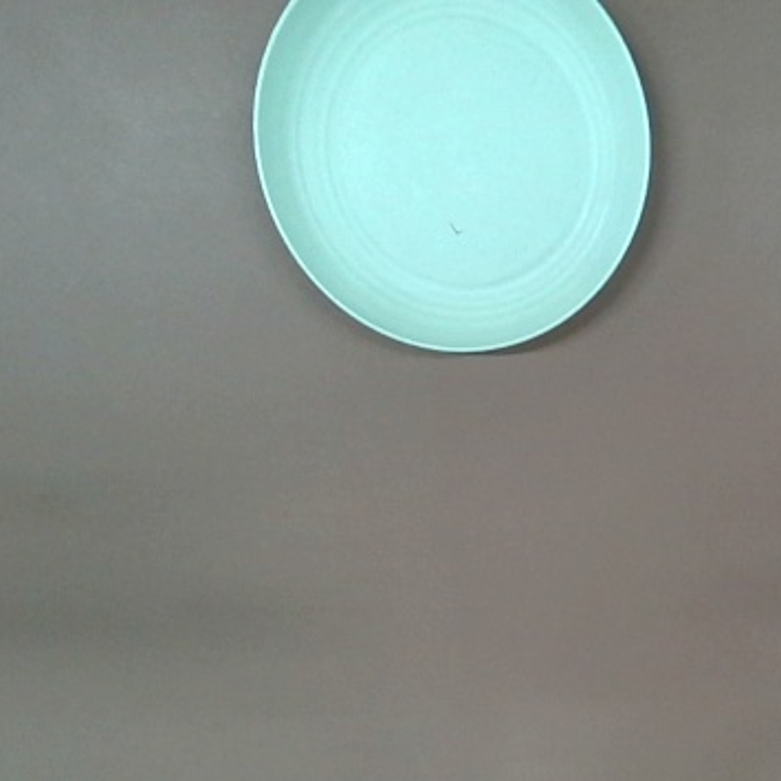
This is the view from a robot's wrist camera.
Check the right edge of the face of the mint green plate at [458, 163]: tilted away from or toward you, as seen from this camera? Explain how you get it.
Normal (right, down, forward): x=-0.26, y=0.15, z=-0.95
Result: toward

